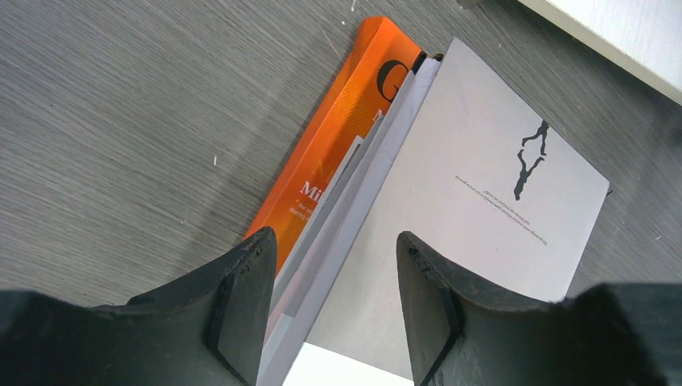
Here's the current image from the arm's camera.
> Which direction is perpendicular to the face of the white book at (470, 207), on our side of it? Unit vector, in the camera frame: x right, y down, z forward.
(0.39, 0.05, -0.92)
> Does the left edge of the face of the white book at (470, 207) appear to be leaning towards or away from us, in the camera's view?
towards
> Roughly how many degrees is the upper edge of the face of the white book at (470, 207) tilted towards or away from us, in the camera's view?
6° towards
